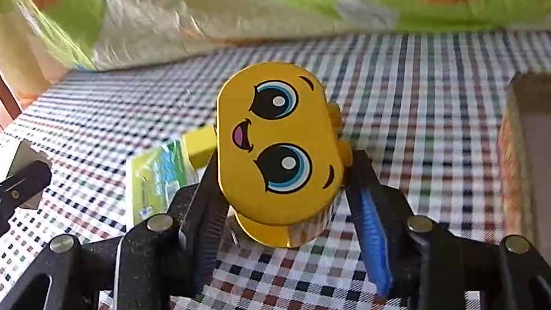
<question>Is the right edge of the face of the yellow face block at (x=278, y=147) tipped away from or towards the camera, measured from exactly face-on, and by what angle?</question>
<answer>3 deg towards the camera</answer>
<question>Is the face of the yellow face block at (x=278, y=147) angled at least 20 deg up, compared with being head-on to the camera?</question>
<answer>yep</answer>
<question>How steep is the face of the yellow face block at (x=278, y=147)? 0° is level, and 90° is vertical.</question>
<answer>20 deg</answer>
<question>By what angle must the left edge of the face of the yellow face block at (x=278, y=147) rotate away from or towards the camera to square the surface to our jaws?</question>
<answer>turn it 2 deg towards the camera</answer>
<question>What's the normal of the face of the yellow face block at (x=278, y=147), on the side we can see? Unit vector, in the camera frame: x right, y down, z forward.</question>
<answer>[-0.06, -0.46, -0.89]</answer>
